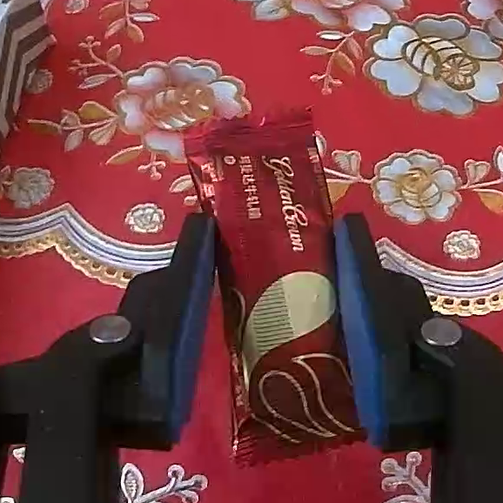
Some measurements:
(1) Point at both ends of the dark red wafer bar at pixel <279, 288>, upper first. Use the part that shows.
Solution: <259, 116> and <300, 458>
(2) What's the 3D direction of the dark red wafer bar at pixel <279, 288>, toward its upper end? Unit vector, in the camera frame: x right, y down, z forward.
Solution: (-0.09, -0.93, 0.35)
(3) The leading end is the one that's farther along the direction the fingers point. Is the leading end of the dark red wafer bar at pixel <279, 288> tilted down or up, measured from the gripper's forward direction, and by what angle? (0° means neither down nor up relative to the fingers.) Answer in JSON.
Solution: {"direction": "up", "degrees": 37}
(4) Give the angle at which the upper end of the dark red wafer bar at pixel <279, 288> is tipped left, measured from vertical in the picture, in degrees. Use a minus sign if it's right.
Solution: 7
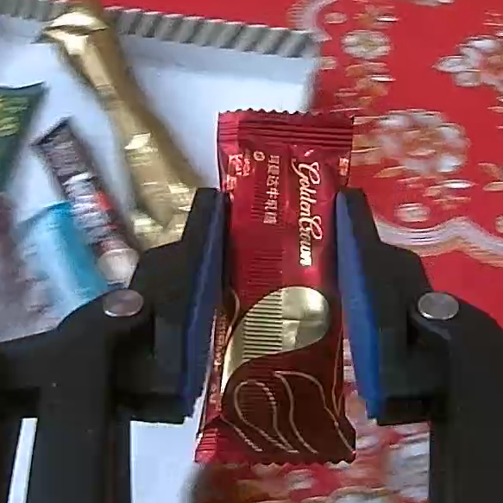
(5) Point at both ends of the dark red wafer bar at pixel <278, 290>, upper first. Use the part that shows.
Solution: <281, 112> and <274, 466>
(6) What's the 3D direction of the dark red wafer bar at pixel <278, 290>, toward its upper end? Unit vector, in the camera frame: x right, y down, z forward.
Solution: (0.04, -0.97, 0.23)
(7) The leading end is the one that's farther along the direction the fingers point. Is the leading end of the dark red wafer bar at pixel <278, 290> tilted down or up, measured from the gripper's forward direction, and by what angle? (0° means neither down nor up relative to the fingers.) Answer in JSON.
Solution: {"direction": "up", "degrees": 42}
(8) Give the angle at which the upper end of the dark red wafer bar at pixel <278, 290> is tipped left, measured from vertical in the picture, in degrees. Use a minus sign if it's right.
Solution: -1
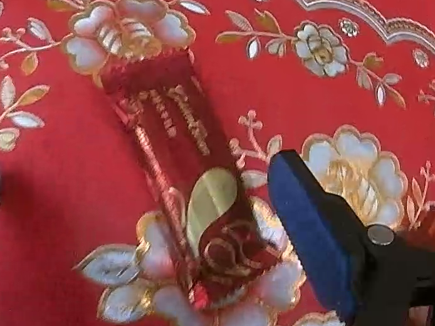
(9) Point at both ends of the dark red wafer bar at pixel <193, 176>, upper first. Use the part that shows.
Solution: <147, 54> and <238, 298>
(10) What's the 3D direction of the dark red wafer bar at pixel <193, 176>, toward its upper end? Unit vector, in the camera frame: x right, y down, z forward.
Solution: (-0.37, -0.93, 0.10)
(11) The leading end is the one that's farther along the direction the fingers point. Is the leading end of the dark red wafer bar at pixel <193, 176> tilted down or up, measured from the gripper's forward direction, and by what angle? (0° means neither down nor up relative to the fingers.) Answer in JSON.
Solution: {"direction": "up", "degrees": 48}
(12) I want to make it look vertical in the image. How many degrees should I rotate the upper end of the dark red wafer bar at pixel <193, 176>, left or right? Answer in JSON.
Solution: {"turn": "right", "degrees": 20}
